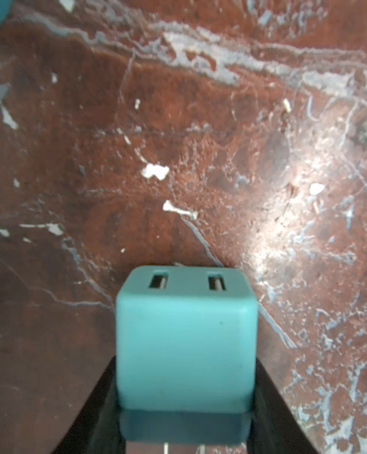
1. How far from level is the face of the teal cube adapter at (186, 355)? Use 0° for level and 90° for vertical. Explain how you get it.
Normal (right, down, forward): (-0.05, 0.16, -0.99)
Up: (-0.02, 0.23, -0.97)
Result: 5°.
